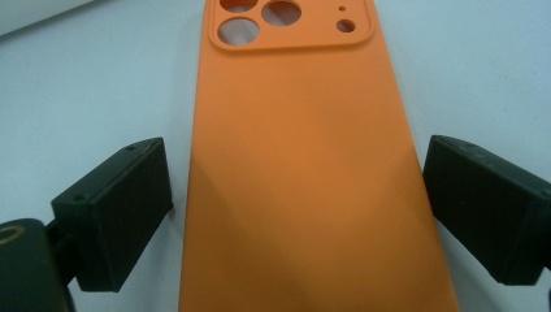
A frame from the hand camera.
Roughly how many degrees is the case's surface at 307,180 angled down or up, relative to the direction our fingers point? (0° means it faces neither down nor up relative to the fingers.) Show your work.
Normal (right, down, forward): (-0.01, -0.36, -0.93)
Fingers: (-0.01, -0.31, 0.95)
Result: 39 degrees up
